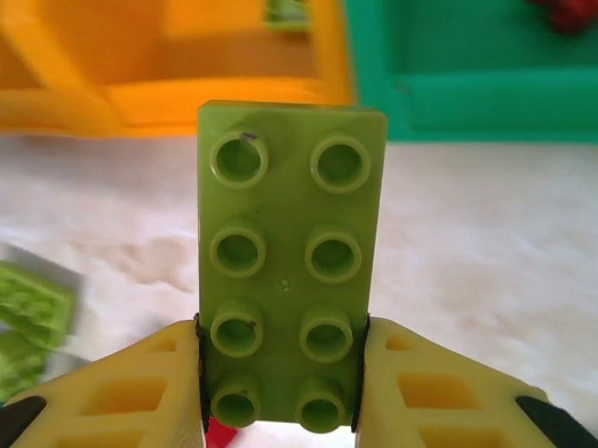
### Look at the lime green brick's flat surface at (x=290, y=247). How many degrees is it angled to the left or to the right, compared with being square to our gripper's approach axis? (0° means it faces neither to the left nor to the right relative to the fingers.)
Left by 2°

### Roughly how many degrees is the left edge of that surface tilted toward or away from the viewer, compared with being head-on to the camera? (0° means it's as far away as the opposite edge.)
0°

